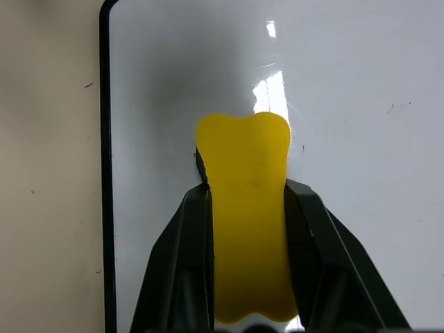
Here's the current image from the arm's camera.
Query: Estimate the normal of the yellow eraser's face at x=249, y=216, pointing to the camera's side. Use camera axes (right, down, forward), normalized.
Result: (-0.02, -0.25, -0.97)
